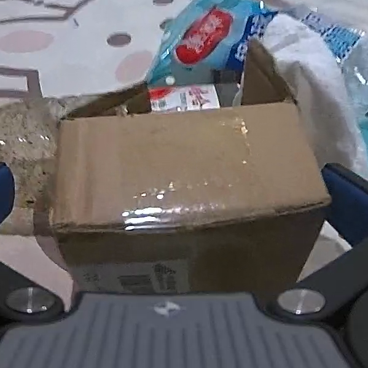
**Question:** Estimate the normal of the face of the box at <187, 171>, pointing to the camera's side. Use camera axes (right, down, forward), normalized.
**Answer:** x=-0.05, y=-0.60, z=-0.80

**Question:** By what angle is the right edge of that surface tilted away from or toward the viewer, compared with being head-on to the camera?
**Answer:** 3 degrees toward.

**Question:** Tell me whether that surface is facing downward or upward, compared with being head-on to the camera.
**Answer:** Up.

